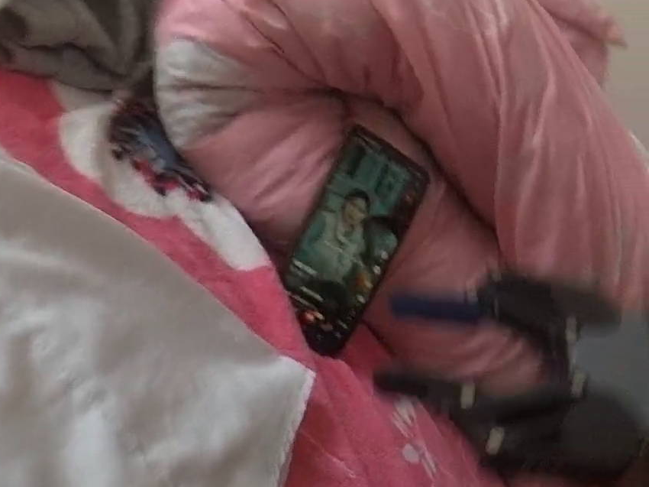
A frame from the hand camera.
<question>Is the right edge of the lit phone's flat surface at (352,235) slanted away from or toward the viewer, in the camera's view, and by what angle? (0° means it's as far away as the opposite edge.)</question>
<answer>Away by 19°.</answer>
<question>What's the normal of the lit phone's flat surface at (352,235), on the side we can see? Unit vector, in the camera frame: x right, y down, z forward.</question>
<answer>x=0.28, y=0.11, z=-0.95</answer>
